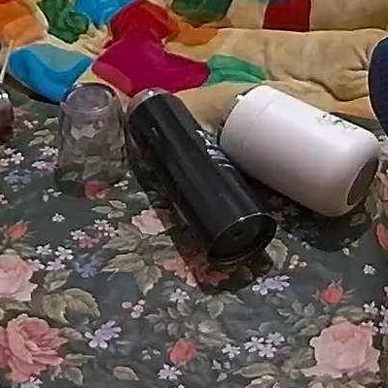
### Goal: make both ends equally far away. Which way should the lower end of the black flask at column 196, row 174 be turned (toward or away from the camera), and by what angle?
turn it 42° away from the camera

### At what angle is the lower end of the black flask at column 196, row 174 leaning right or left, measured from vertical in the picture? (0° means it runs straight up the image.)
34° right

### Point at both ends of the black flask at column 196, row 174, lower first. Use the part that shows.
column 250, row 256 and column 142, row 91

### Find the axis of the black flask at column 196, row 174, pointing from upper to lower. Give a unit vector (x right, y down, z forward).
x=0.41, y=0.66, z=-0.63

